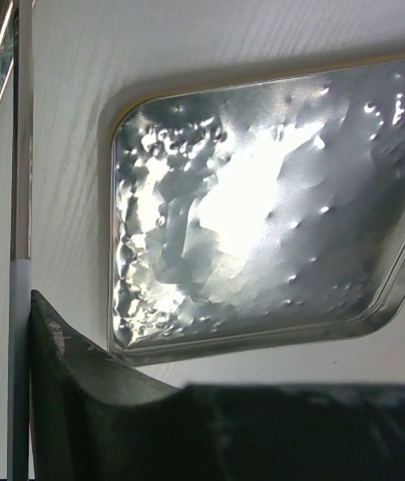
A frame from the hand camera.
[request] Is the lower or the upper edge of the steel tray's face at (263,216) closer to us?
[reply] Upper
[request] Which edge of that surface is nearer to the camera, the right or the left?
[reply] Left
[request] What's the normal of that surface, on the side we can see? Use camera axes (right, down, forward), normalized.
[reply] (0.40, 0.56, -0.72)
